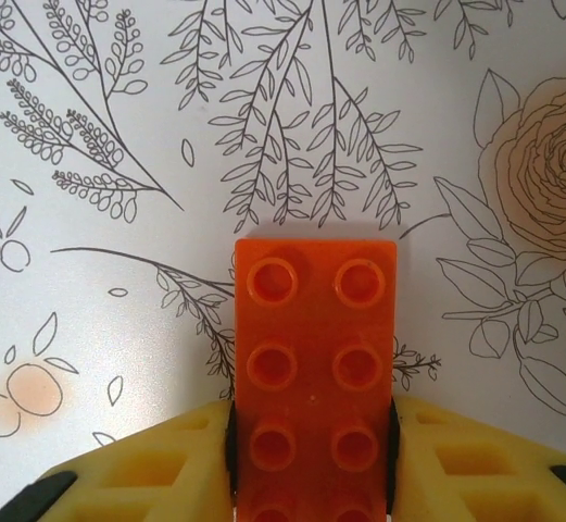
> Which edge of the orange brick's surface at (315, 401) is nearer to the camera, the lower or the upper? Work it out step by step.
Normal (right, down, forward): (-0.05, 0.07, -1.00)
Result: Upper
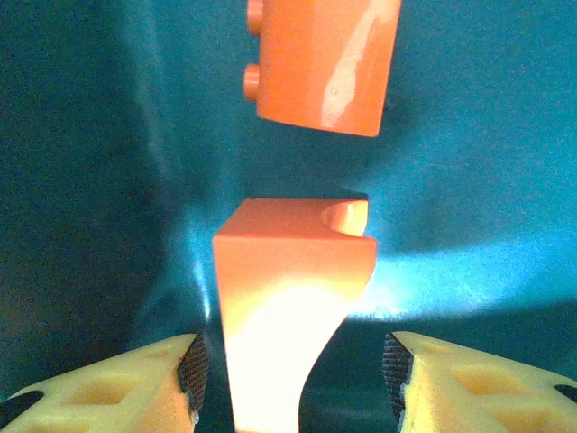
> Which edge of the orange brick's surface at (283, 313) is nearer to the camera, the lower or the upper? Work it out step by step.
Normal (right, down, forward): (-0.14, 0.33, -0.93)
Result: Upper
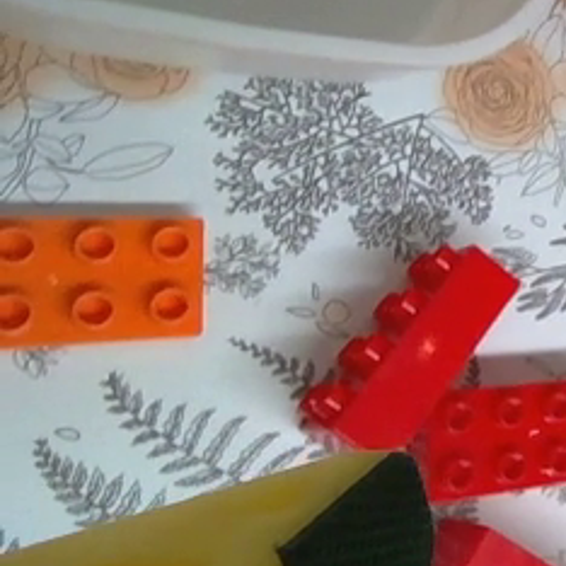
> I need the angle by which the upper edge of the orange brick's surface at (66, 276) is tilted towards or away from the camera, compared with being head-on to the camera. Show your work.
Normal (right, down, forward): (0.24, -0.10, -0.96)
Result: Away by 6°
